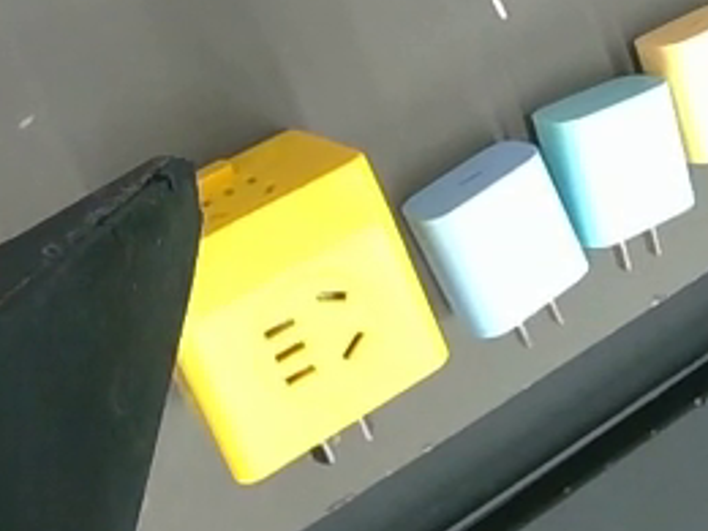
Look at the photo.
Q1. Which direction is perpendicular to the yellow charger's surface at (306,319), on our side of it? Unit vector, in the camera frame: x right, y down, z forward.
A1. x=0.36, y=0.20, z=-0.91

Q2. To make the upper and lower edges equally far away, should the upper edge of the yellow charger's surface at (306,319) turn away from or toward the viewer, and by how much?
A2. turn it away from the viewer by 15°

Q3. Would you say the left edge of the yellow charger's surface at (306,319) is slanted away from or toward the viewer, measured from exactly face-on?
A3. toward

